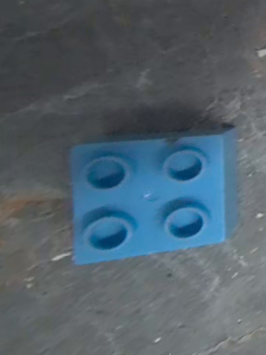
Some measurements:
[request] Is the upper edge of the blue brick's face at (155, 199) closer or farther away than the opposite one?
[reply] Closer.
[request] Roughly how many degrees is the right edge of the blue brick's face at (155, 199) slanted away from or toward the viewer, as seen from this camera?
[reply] Toward the viewer by 13 degrees.
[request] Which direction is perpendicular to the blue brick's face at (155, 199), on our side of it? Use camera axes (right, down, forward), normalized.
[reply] (-0.25, 0.16, -0.95)
